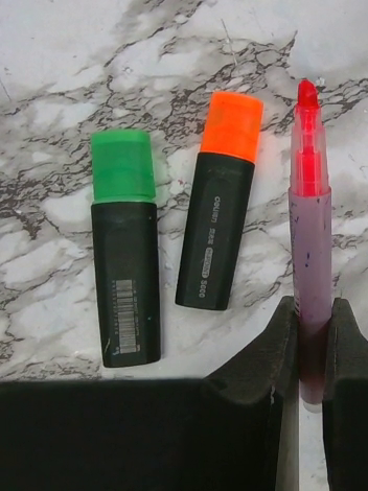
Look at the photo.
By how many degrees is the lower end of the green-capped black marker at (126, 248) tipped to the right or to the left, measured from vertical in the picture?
2° to the right
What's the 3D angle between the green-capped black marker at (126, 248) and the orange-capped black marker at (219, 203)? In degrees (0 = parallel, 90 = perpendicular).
13°
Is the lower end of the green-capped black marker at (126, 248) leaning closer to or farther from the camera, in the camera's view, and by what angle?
6° closer to the camera
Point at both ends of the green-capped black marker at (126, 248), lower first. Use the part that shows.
(131, 365) and (121, 129)
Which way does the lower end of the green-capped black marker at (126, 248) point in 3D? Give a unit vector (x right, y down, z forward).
x=0.04, y=0.99, z=-0.09
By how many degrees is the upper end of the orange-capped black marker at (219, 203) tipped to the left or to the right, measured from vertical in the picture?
10° to the right
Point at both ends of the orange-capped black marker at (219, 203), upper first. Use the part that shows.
(239, 94) and (200, 308)
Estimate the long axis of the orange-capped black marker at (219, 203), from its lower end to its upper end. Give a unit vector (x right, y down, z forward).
x=0.18, y=-0.98, z=0.06
